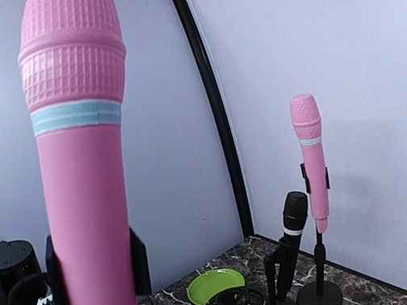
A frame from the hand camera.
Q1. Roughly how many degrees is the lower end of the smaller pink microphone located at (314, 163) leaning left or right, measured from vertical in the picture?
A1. 9 degrees right

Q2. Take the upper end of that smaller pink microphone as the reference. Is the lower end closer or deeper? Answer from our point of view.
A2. deeper

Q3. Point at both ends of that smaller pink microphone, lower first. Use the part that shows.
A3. (321, 232) and (300, 94)

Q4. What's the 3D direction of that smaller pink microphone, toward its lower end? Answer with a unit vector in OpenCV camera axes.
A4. x=0.32, y=0.89, z=0.32

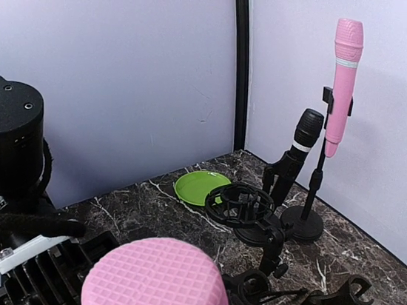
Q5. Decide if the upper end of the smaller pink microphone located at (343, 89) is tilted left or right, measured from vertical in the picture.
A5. right

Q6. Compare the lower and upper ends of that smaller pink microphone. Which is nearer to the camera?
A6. the upper end

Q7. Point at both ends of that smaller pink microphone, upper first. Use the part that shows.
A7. (350, 19) and (329, 157)

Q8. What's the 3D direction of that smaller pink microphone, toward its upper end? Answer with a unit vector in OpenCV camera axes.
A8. x=-0.07, y=-0.82, z=-0.57

